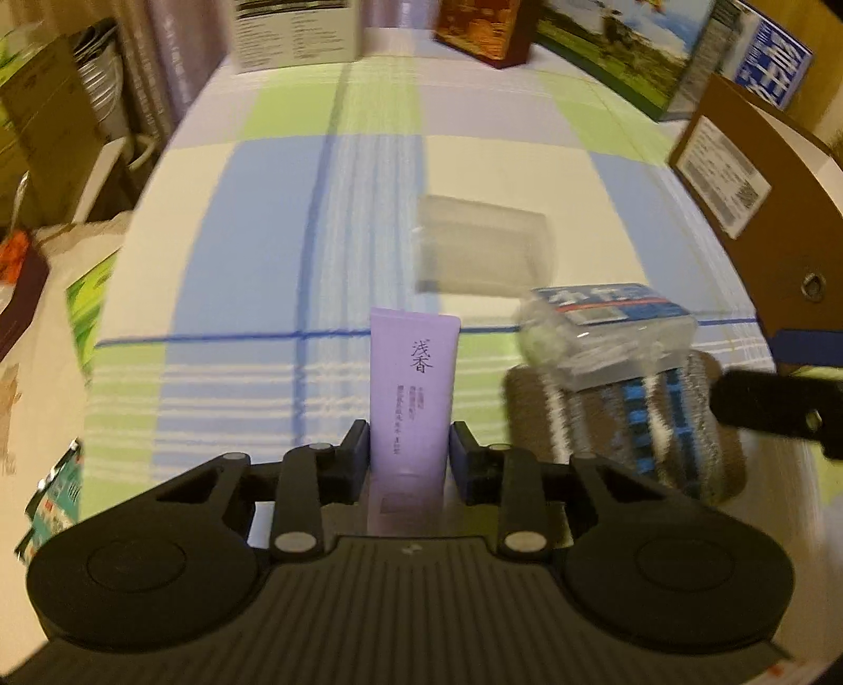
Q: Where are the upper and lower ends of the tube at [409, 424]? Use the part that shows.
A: [416, 310] and [402, 537]
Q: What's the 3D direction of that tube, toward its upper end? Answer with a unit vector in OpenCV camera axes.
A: x=0.06, y=-1.00, z=-0.06
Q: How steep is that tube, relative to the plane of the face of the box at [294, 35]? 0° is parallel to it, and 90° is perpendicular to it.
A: 58°.
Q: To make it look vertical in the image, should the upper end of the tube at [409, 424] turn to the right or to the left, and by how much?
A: Turn it to the left by 3°.
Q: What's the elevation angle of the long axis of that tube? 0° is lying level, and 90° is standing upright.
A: 30°.
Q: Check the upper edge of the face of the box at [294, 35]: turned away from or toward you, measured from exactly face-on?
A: Toward me.
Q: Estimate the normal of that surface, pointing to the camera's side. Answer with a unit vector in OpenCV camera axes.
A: x=0.18, y=0.89, z=-0.42
